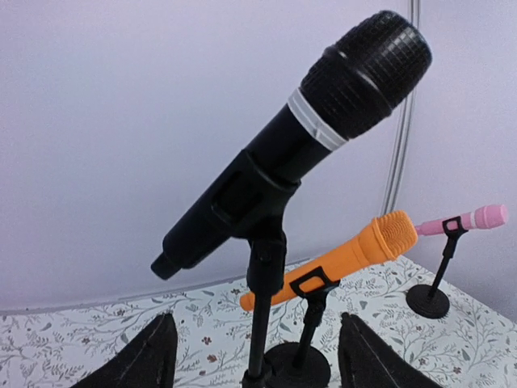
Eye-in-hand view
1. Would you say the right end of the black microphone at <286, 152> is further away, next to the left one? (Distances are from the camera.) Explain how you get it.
Ends: right <416, 29>; left <157, 275>
Axis, left to right (right, down, forward): x=0.65, y=-0.60, z=-0.47
Result: nope
